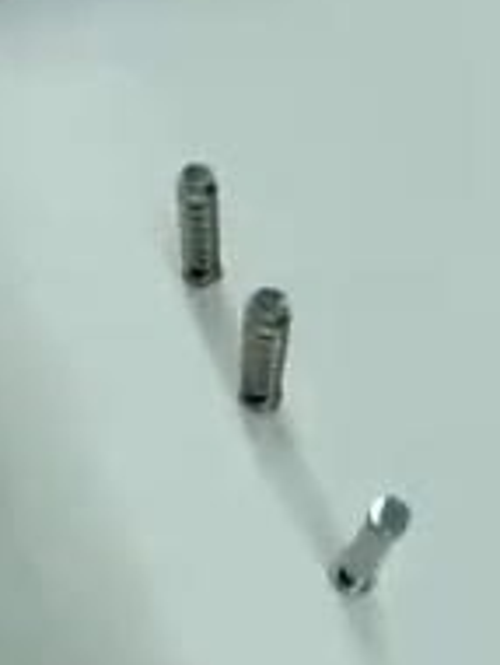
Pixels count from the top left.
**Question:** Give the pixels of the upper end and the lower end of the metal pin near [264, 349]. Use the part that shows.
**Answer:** [268, 288] and [259, 411]

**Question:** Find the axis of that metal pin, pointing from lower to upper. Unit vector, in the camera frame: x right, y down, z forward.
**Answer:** (0.03, -0.59, -0.81)

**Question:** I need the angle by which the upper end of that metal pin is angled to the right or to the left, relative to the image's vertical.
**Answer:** 4 degrees right

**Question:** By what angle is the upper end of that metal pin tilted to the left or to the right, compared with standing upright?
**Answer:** 0 degrees

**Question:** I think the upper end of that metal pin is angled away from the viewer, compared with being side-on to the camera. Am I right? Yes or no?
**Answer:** No

